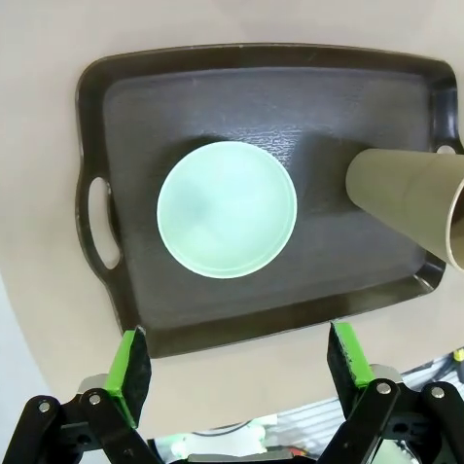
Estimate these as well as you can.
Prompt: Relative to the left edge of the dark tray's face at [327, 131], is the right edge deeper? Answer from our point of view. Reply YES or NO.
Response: YES

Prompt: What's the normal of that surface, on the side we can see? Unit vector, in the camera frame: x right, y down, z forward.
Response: [0.19, 0.30, -0.94]

